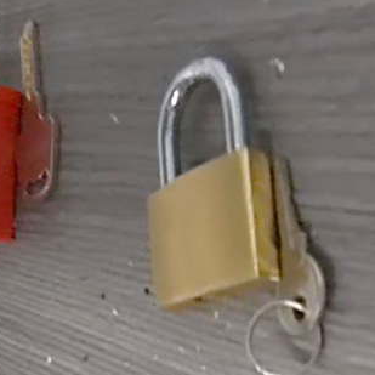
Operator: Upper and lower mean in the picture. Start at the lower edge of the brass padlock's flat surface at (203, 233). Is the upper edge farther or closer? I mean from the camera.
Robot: Farther
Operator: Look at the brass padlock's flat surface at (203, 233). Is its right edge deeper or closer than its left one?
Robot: Closer
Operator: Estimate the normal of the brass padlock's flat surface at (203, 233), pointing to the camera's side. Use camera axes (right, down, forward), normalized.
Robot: [-0.76, -0.13, -0.64]
